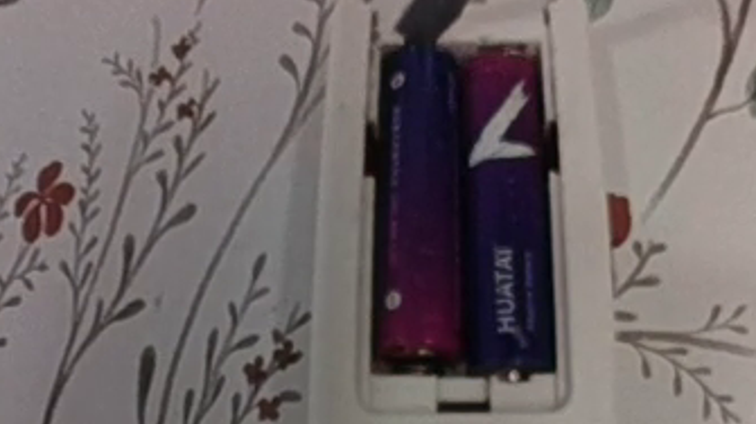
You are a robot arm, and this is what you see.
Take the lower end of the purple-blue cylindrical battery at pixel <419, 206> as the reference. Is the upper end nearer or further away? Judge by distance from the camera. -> Further away
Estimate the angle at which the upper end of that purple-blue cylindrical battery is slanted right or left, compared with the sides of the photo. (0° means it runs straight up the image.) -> 0 deg
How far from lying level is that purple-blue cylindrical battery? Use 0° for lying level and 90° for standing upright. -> 7 deg
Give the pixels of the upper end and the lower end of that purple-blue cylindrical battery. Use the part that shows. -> <419, 46> and <420, 366>
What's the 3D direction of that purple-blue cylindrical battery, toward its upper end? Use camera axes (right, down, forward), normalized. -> x=0.01, y=-0.91, z=0.43
